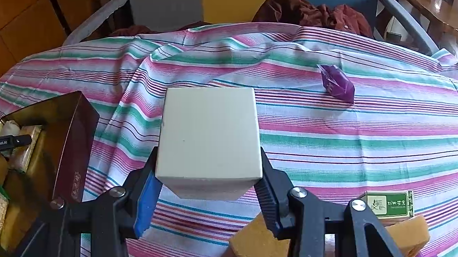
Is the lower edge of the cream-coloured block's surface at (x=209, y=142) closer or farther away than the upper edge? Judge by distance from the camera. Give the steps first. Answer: Normal (right, down, forward): (0.04, -0.45, -0.89)
Result: Closer.
